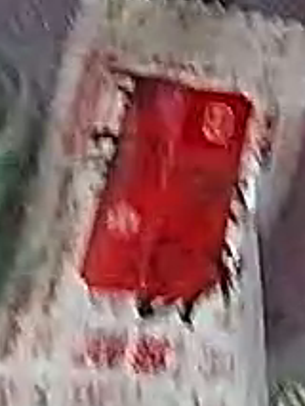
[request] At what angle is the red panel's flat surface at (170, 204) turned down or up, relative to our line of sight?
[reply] 37 degrees up.
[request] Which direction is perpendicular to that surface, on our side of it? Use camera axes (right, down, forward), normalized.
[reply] (0.00, -0.60, -0.80)
